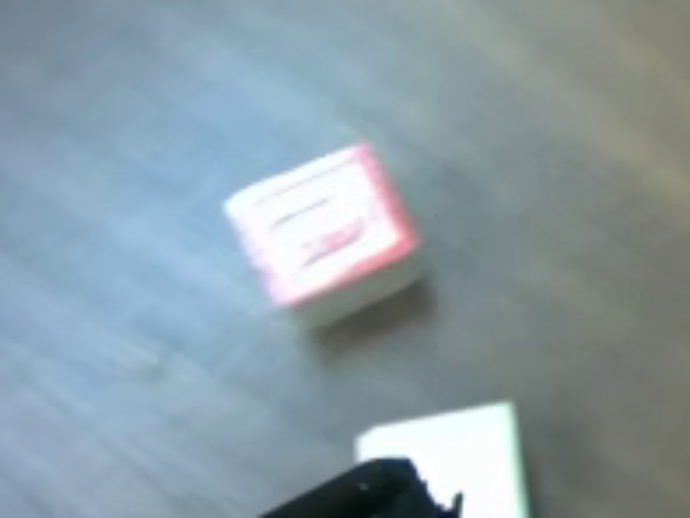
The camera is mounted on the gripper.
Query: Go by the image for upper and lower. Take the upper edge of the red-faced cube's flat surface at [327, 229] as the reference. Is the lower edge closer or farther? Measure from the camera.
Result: closer
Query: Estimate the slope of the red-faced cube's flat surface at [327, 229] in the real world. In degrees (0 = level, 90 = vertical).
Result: 2°
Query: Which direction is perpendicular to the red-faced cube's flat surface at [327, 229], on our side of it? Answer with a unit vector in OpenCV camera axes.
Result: [-0.10, -0.25, -0.96]
